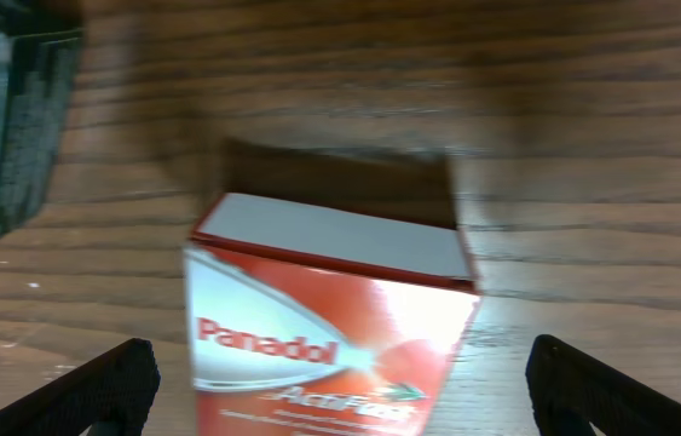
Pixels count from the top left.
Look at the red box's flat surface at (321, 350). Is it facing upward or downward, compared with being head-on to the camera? down
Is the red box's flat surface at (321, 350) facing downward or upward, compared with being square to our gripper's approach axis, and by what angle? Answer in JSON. {"direction": "down", "degrees": 3}
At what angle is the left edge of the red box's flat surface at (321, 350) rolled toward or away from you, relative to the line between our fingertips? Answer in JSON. {"direction": "away", "degrees": 6}
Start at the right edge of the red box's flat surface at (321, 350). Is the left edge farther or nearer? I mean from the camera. farther
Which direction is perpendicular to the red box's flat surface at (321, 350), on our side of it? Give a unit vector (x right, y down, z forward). x=-0.09, y=0.48, z=-0.88
